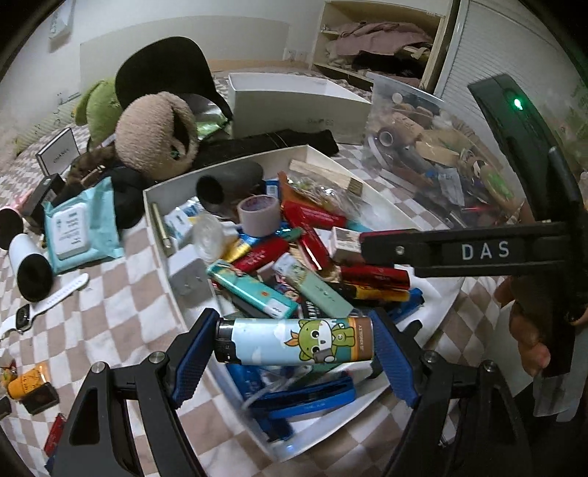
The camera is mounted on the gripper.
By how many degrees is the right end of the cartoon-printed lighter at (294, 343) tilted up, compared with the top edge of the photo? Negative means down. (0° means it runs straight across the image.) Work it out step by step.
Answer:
Ends: right (373, 337); left (214, 340)
Result: 1
